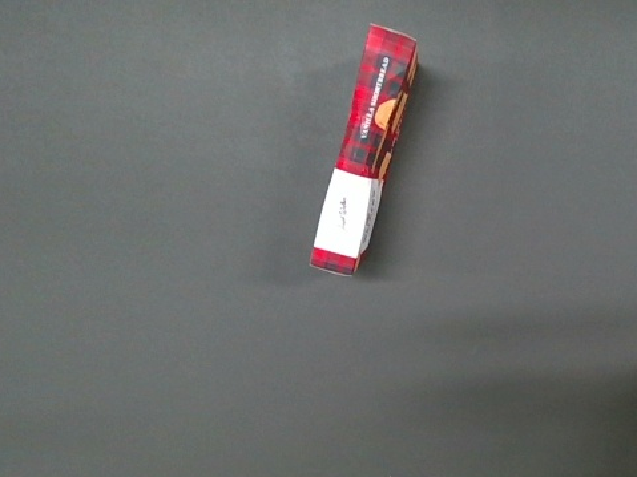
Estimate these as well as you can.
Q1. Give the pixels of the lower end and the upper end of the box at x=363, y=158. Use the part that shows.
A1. x=333, y=272 and x=397, y=31

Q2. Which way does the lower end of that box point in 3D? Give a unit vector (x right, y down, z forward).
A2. [-0.25, 0.95, 0.16]

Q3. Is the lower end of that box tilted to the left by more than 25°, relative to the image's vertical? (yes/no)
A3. No

